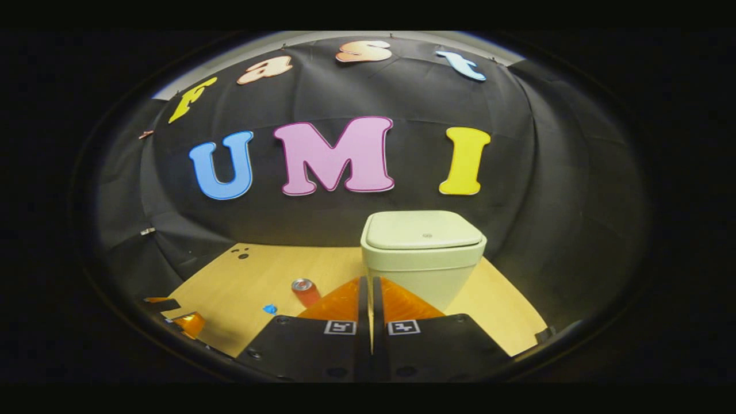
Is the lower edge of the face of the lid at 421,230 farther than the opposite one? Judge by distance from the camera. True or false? false
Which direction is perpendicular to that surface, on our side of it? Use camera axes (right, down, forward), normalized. (-0.05, -0.96, -0.28)
